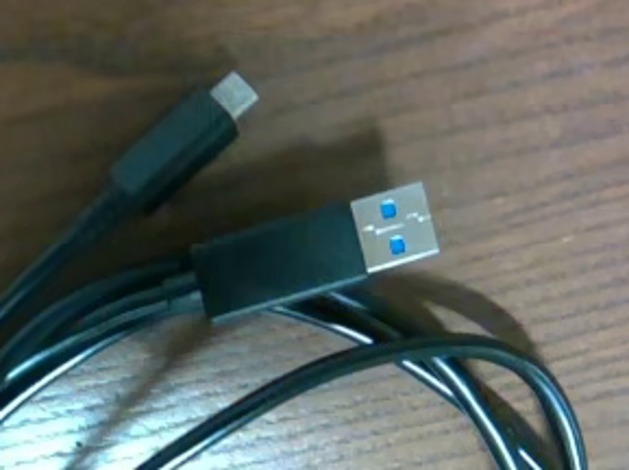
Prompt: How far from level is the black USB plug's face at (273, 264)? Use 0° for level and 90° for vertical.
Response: 9°

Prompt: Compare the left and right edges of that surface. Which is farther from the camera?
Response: right

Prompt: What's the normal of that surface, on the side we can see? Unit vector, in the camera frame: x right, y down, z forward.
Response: x=0.24, y=-0.05, z=-0.97

